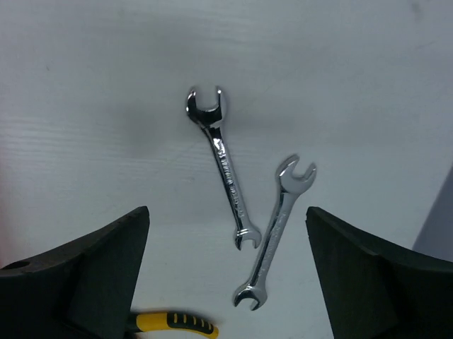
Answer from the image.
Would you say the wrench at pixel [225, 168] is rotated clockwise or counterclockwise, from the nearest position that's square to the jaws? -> Counterclockwise.
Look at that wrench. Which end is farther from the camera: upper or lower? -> The lower end.
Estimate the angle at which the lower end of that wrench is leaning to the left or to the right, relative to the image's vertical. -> 18° to the right.
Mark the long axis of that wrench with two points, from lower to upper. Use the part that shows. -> [252, 249] and [199, 86]
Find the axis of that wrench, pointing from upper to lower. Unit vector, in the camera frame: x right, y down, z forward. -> (0.27, 0.85, 0.46)
